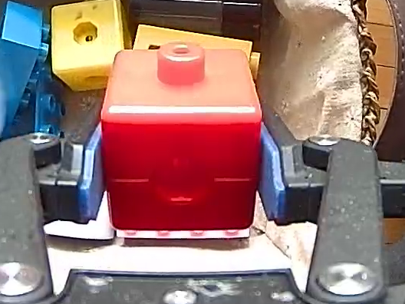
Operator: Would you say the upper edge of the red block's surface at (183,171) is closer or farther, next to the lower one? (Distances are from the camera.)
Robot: Closer
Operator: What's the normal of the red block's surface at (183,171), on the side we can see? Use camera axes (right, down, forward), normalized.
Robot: (0.03, 0.55, -0.83)
